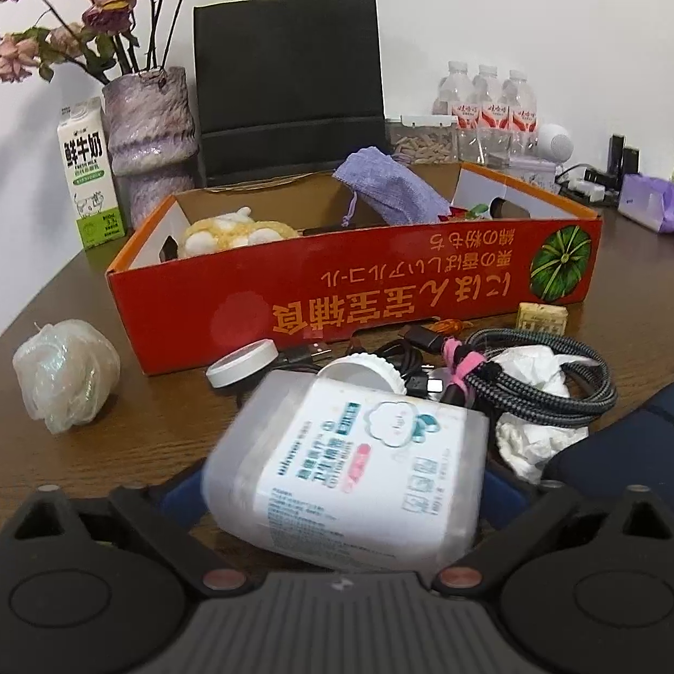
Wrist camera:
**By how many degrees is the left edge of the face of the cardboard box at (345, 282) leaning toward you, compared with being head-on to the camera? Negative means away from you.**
15

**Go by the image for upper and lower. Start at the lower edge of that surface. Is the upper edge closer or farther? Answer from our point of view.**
Closer.

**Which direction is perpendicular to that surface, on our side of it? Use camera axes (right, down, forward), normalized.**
(0.21, 0.55, -0.81)

